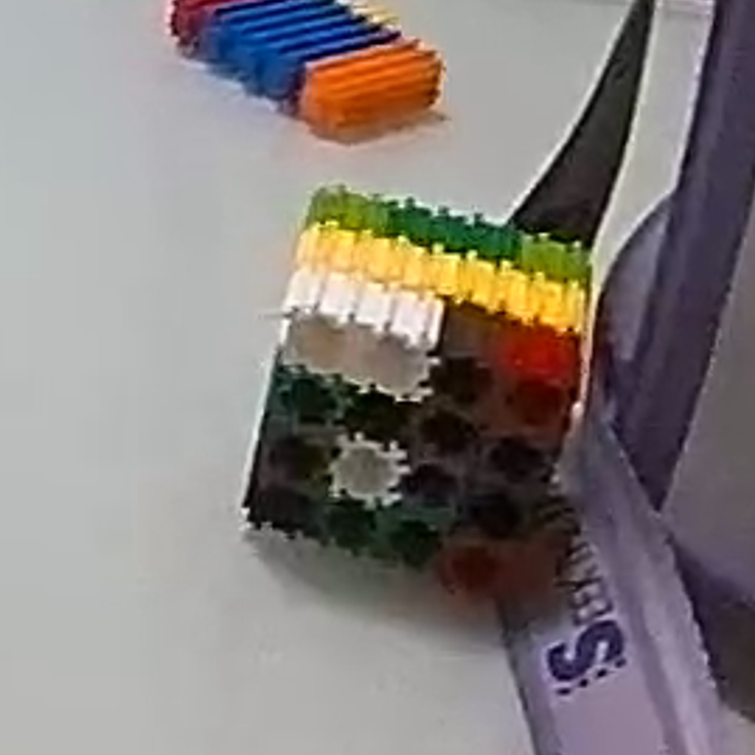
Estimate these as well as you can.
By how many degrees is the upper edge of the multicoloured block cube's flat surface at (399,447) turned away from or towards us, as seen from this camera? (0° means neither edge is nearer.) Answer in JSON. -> {"direction": "towards", "degrees": 43}
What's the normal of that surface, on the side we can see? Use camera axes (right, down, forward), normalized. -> x=-0.16, y=0.66, z=-0.74
